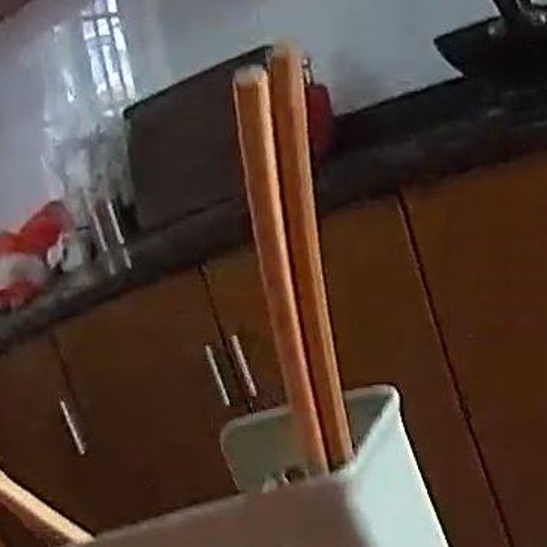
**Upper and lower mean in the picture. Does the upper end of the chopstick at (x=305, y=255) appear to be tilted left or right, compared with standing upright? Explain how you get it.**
Ends: upper (x=286, y=43); lower (x=343, y=466)
Axis, lower to upper (right, down, forward): x=-0.18, y=-0.80, z=-0.57
Up: x=-0.34, y=-0.93, z=-0.12
Result: right

